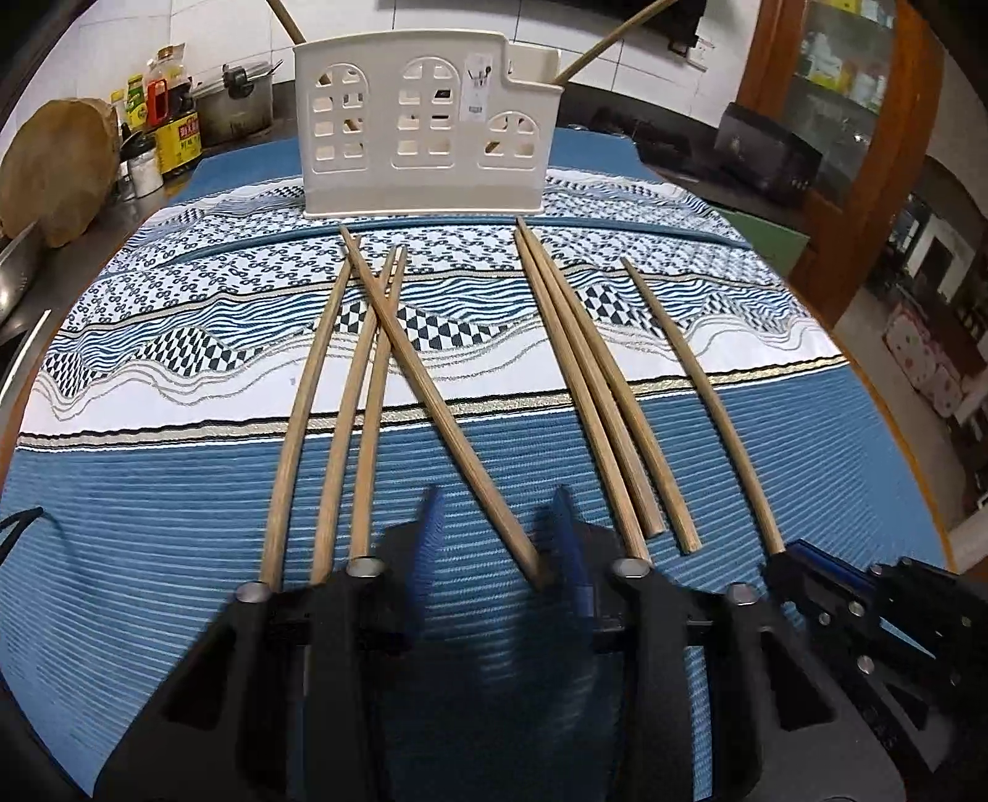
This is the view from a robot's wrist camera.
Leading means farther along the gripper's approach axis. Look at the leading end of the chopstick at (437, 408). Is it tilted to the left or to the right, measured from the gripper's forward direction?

Left

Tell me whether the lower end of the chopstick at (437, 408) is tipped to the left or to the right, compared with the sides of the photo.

Right

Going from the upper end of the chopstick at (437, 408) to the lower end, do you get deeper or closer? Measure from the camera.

Closer

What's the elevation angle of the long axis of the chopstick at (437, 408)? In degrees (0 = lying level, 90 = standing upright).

0 degrees

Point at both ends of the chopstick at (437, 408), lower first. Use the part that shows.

(544, 585) and (340, 226)

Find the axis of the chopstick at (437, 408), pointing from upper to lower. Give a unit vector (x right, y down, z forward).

(0.50, 0.73, -0.48)

